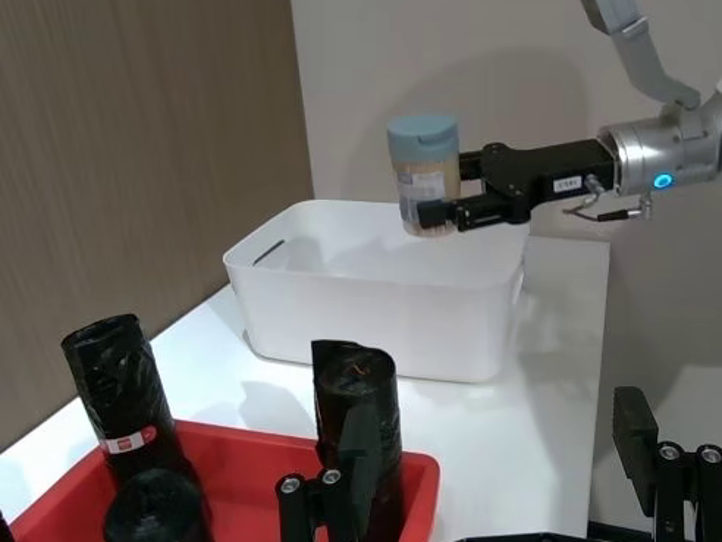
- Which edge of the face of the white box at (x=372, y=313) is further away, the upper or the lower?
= Lower.
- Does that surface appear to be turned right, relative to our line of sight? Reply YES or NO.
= NO
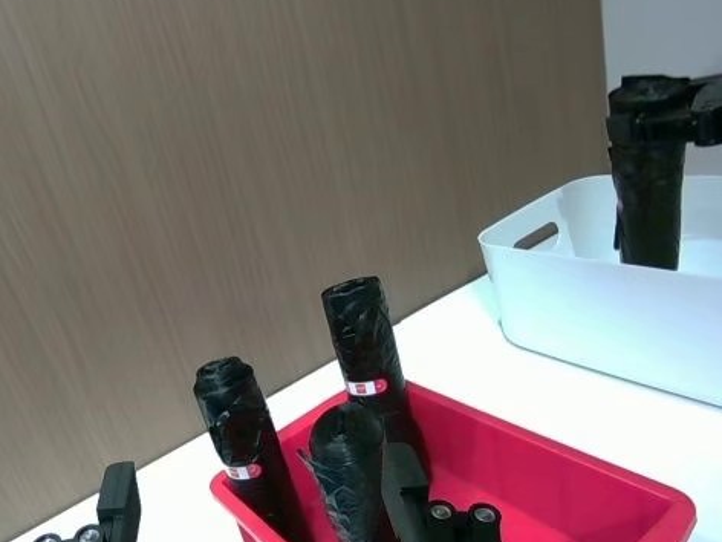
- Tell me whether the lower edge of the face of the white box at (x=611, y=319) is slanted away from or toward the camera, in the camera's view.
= Away.
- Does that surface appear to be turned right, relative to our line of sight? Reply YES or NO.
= NO
